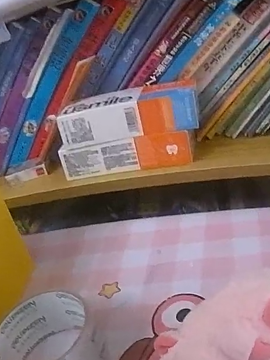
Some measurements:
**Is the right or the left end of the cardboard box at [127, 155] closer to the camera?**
Right.

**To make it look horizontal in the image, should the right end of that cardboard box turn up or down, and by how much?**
Turn it down by 9°.

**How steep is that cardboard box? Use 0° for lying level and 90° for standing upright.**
0°.

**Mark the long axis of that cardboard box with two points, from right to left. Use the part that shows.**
[195, 146] and [60, 167]

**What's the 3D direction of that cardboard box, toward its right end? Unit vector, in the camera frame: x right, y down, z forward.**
[0.95, -0.12, -0.27]

